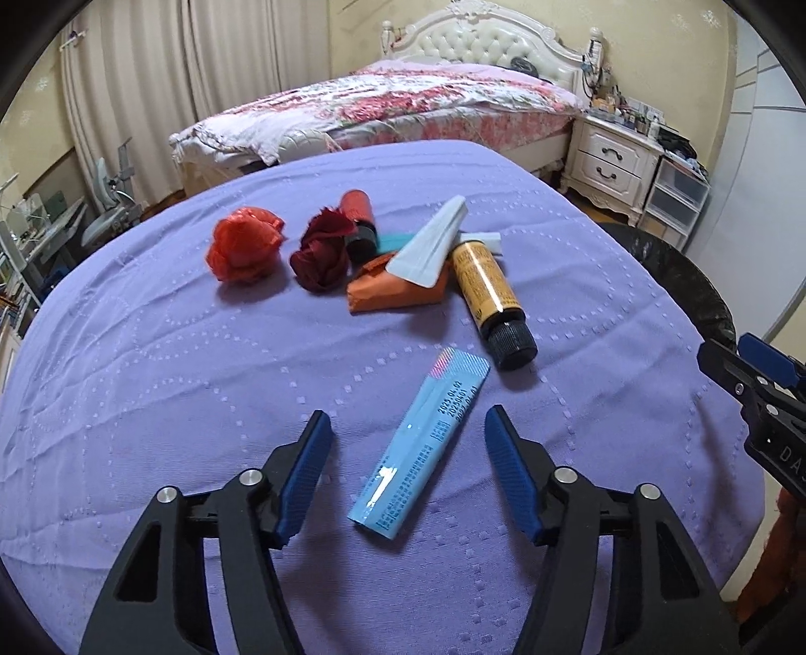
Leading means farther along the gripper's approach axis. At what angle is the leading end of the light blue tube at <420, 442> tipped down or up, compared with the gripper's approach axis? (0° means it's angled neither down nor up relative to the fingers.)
30° up
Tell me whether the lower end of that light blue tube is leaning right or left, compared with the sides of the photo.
left
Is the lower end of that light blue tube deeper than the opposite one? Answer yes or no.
no
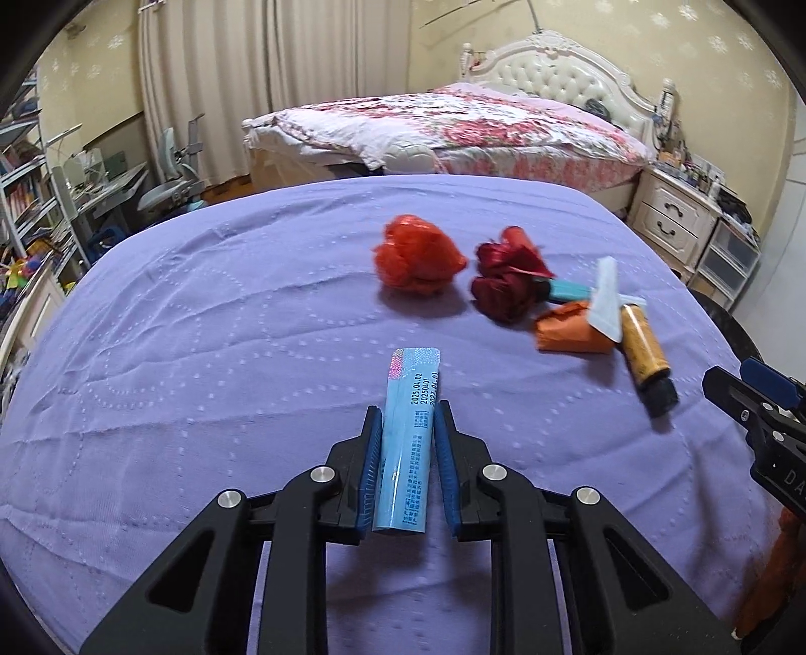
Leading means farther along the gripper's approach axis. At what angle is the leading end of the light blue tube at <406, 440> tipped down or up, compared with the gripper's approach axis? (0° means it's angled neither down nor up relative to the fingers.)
27° up
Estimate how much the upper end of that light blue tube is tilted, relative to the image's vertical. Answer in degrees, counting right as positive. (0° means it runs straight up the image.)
5
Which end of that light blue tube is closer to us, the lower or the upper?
the lower end
